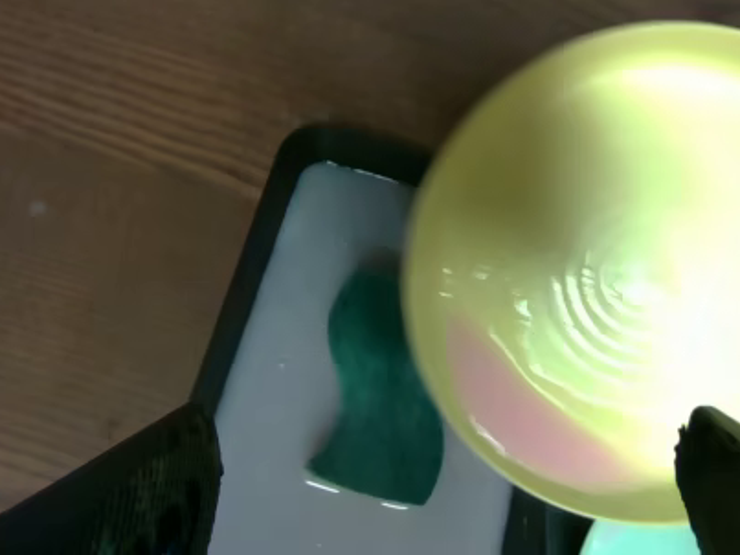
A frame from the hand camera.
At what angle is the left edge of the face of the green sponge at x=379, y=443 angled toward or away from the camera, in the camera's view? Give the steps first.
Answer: Normal (right, down, forward): [0.09, -0.31, -0.95]
Result: Toward by 6 degrees
